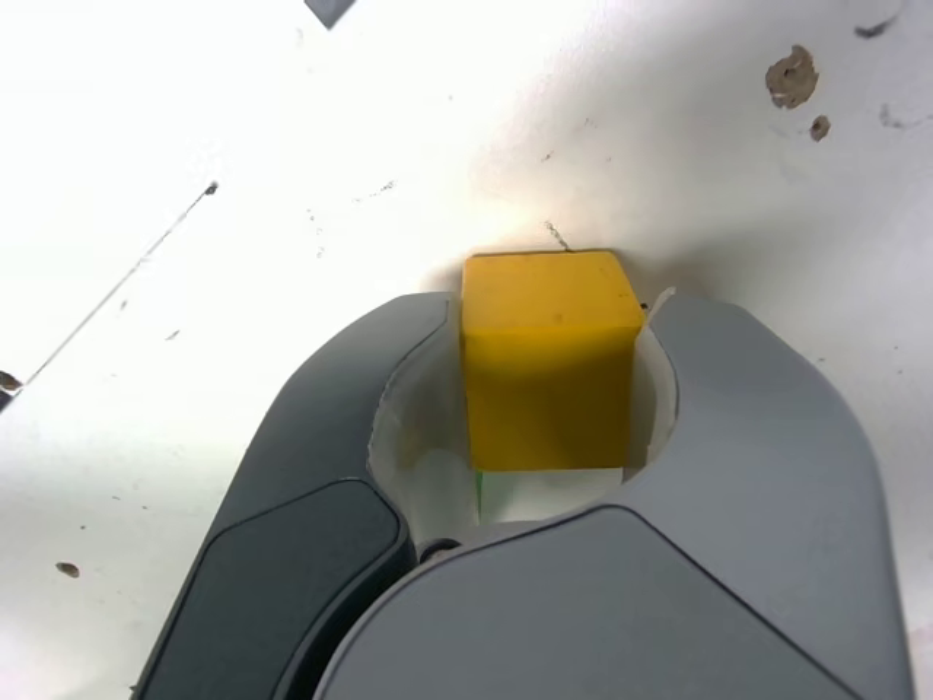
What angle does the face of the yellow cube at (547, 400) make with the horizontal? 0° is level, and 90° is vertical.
5°
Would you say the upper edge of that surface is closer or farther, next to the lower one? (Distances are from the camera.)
closer
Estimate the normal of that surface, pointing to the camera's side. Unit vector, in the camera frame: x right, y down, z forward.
[-0.10, 0.47, -0.88]
